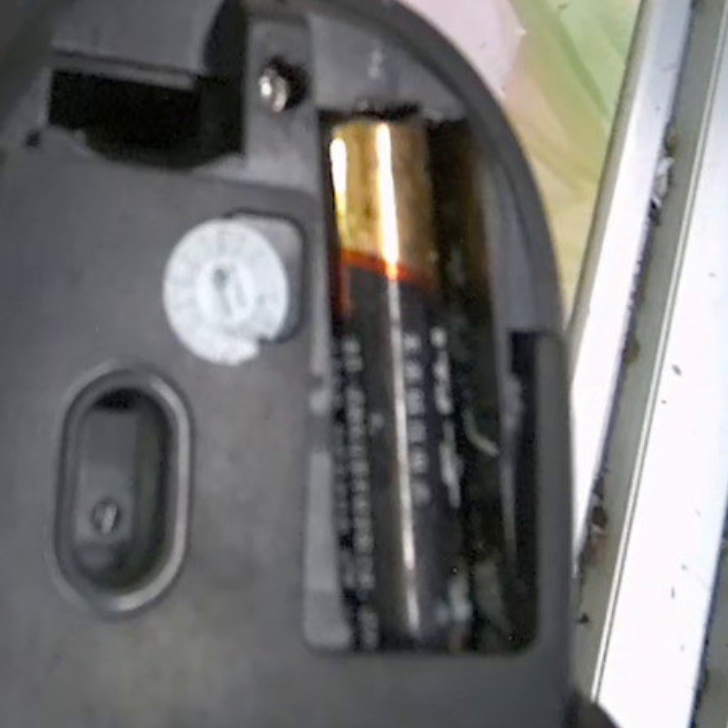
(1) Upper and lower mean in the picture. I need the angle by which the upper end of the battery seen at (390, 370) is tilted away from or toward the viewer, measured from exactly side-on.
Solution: 8 degrees away from the viewer.
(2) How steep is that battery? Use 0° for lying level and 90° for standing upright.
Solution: 6 degrees.
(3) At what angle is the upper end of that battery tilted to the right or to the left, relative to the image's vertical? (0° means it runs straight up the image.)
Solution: 3 degrees to the left.
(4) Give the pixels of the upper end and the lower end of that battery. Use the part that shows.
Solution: (376, 115) and (406, 648)
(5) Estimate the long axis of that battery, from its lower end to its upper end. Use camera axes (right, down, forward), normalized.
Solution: [-0.04, -0.99, 0.14]
